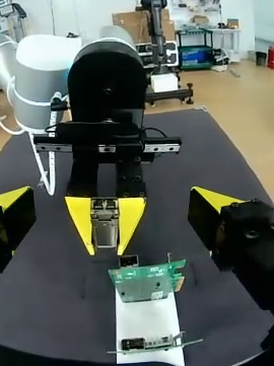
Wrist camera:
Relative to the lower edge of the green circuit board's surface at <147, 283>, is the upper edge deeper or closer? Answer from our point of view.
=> closer
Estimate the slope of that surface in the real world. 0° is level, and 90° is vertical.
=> 89°
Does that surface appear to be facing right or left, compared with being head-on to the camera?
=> right
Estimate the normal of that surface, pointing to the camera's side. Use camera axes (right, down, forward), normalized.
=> [0.10, 0.67, -0.73]
